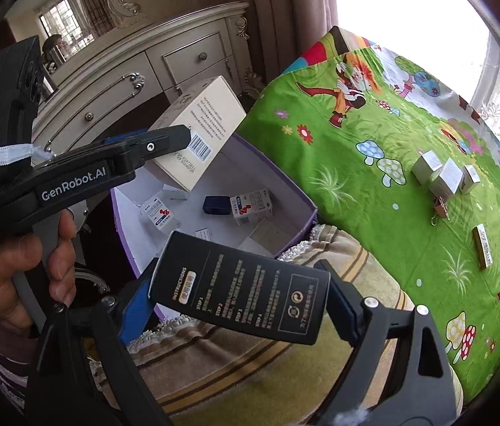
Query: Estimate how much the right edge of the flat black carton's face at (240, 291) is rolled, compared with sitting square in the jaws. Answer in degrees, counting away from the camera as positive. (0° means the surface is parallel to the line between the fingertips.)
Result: -1
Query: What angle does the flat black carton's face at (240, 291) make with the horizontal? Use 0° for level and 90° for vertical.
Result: 8°
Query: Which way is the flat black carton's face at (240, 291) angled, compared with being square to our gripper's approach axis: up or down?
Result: up
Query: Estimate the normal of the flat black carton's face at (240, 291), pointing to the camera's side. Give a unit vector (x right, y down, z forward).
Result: (0.02, -0.42, -0.90)
